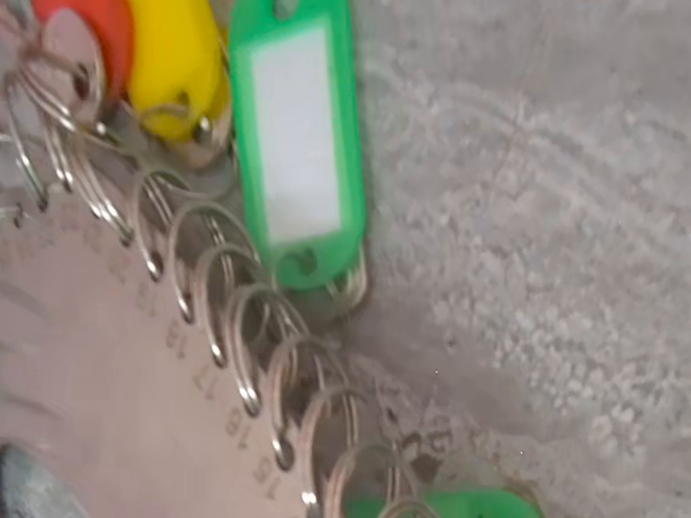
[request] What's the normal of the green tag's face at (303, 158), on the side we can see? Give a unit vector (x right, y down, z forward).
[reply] (-0.40, -0.22, -0.89)
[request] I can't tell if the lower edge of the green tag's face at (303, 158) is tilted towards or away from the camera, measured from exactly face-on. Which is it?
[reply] Towards.
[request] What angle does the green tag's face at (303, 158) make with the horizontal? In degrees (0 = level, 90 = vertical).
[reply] 4°.
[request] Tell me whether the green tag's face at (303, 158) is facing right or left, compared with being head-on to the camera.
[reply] Left.
